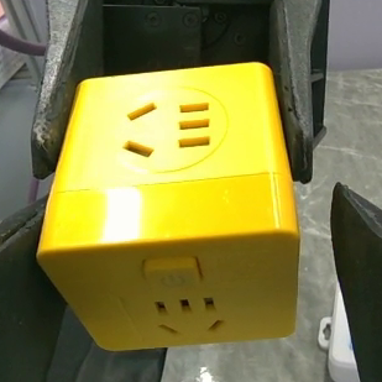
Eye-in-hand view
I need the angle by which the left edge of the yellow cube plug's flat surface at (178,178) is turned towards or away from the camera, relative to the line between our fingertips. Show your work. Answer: Normal (right, down, forward): [-0.14, -0.57, -0.81]
Line between the fingertips: [1.00, 0.01, -0.08]
Result: 5° away from the camera.
